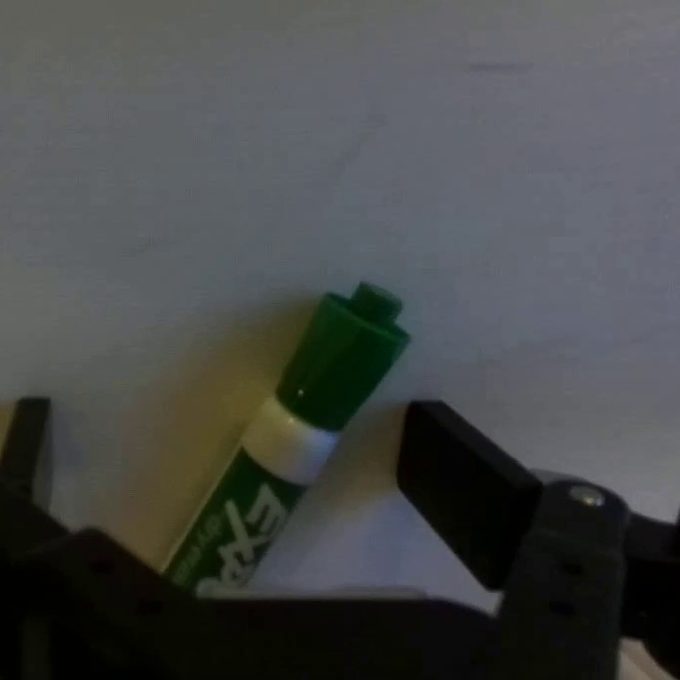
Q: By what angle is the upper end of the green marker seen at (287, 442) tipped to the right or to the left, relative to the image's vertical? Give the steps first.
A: Ends: upper (381, 288); lower (193, 596)
Result: To the right by 31 degrees
